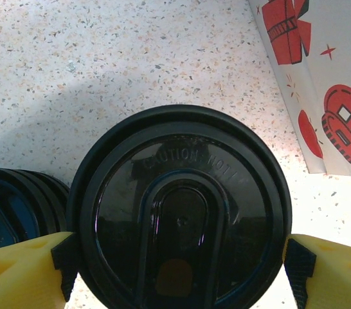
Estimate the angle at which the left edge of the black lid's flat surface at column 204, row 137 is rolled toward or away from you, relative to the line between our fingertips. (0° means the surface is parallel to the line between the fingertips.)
toward me by 3°

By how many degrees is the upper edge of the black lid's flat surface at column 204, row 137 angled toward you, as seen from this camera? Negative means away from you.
-4

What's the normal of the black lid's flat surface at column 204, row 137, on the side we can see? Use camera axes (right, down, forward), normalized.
[0.03, 0.00, -1.00]

